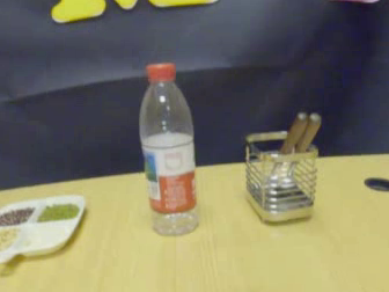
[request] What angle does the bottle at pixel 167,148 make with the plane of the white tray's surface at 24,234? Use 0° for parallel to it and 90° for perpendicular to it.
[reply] 84°
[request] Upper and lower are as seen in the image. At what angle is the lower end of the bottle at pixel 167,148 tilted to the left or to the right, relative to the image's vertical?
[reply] To the right by 5°
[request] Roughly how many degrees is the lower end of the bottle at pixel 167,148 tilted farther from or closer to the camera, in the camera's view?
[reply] Farther from the camera by 10°
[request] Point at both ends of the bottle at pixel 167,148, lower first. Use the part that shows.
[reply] 175,235 and 160,63
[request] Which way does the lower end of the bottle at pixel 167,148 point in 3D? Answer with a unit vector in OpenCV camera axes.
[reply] x=0.05, y=0.99, z=0.16
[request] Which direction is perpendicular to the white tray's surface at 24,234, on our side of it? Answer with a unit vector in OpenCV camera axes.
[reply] x=-0.04, y=-0.96, z=-0.27
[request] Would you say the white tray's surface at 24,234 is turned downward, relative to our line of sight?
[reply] Nope
